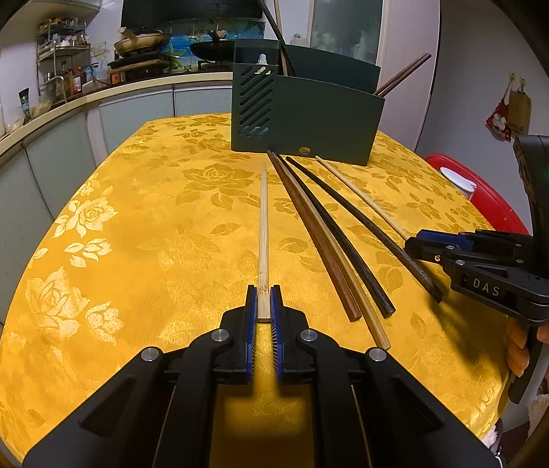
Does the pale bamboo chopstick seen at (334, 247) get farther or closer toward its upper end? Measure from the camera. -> Farther
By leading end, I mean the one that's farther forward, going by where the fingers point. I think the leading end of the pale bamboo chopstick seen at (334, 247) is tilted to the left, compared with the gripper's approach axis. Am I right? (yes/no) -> Yes
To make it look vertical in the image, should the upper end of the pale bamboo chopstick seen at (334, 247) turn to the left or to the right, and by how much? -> Turn it 30° right
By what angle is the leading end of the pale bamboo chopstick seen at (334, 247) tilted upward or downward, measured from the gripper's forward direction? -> 30° up
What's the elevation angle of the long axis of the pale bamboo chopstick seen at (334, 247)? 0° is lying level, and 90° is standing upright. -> 1°
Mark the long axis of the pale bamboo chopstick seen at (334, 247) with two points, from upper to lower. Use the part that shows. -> (271, 149) and (385, 350)
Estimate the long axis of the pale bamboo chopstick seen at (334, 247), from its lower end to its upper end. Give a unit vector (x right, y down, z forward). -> (-0.26, -0.68, 0.69)
